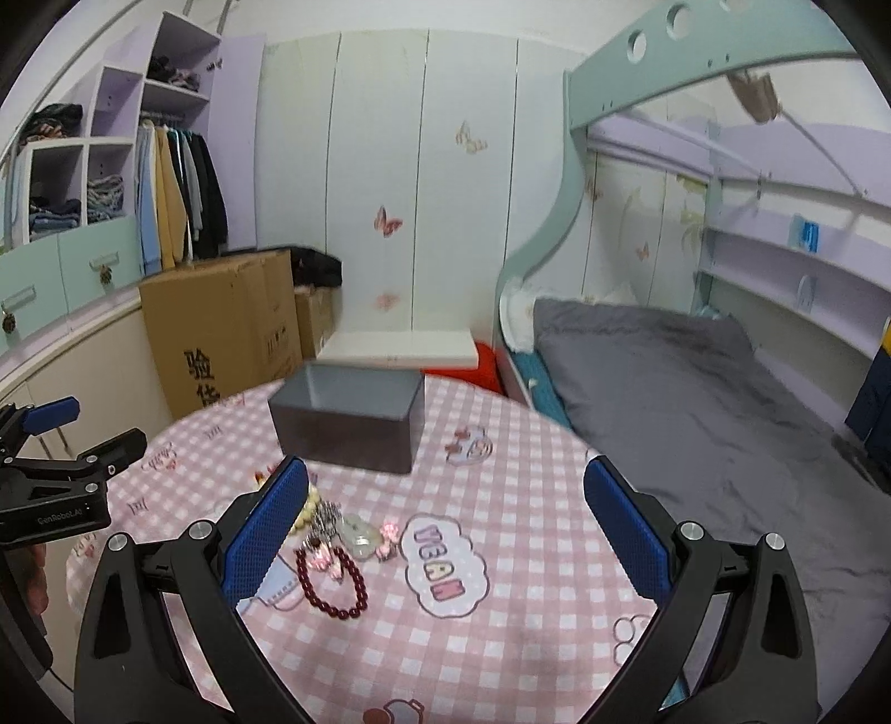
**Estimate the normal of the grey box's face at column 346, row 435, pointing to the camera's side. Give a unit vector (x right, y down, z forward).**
[-0.10, 0.42, -0.90]

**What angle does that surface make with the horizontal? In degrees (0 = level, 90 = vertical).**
90 degrees

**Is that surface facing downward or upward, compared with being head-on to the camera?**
Down

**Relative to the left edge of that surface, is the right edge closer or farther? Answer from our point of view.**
Closer

